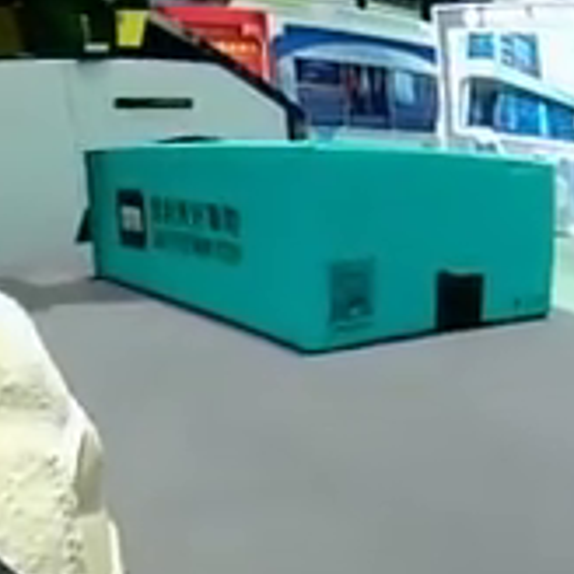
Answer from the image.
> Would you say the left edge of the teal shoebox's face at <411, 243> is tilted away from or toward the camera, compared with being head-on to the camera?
Toward the camera
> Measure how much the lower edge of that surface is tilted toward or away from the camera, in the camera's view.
11 deg away from the camera
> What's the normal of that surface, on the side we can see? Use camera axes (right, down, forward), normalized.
[0.60, 0.17, -0.79]
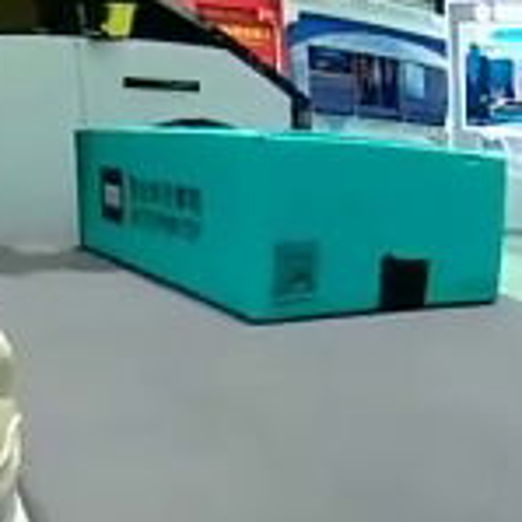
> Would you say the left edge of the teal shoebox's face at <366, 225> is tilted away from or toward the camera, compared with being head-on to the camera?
Toward the camera
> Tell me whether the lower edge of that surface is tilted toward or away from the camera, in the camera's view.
Away from the camera
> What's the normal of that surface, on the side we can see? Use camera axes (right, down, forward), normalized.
[0.55, 0.18, -0.81]
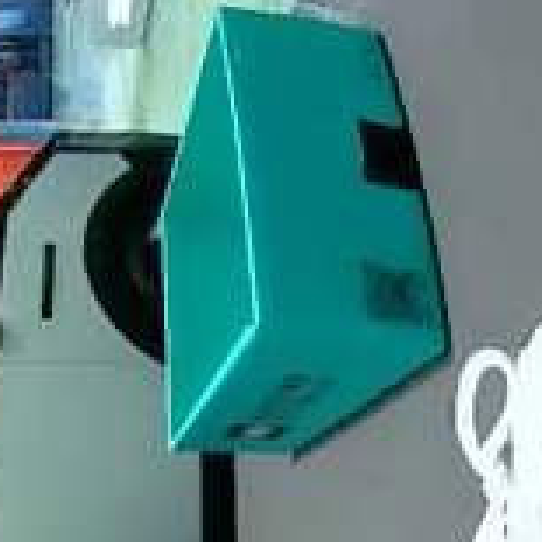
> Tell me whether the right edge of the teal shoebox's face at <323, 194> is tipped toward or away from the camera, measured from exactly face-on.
Away from the camera
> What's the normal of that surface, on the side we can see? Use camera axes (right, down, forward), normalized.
[0.28, -0.43, -0.86]
